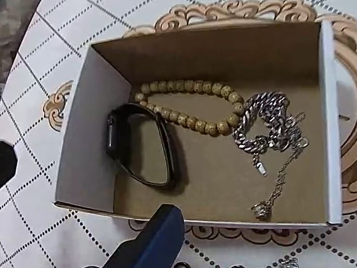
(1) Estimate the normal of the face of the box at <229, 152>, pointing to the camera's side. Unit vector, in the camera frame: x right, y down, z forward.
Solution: x=-0.40, y=-0.30, z=-0.87
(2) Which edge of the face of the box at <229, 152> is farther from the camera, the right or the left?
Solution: Left
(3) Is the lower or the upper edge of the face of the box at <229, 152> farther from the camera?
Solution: Upper
